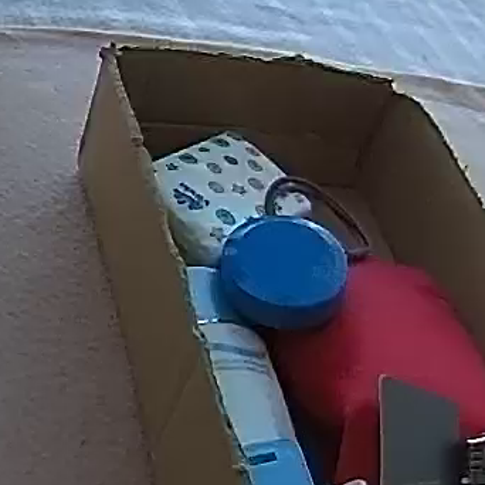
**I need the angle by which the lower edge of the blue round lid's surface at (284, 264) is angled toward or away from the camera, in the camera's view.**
46° toward.

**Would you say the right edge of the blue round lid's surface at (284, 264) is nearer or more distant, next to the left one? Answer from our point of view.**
More distant.

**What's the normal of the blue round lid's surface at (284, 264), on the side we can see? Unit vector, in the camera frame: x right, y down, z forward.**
(0.11, -0.73, -0.68)

